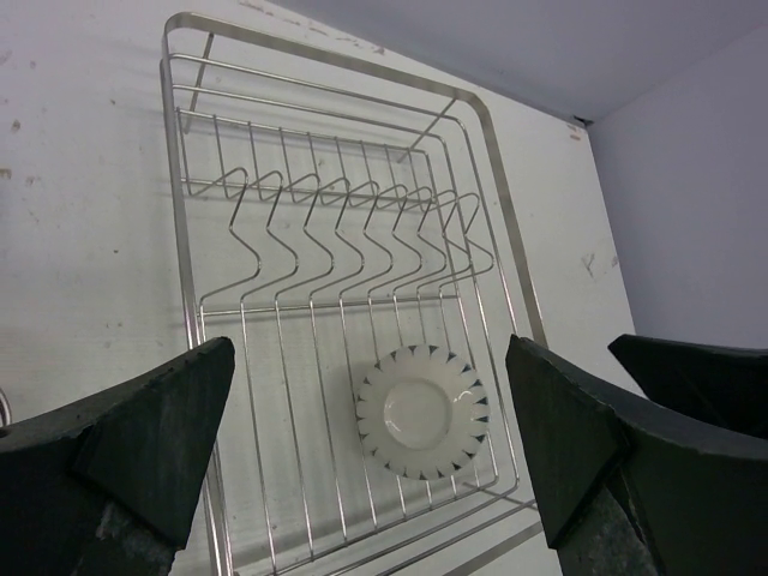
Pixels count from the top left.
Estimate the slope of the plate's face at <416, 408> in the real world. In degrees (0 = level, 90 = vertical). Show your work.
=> Normal (right, down, forward): x=-0.23, y=-0.36, z=-0.90
Up: x=0.55, y=-0.26, z=-0.79
Result: 47°
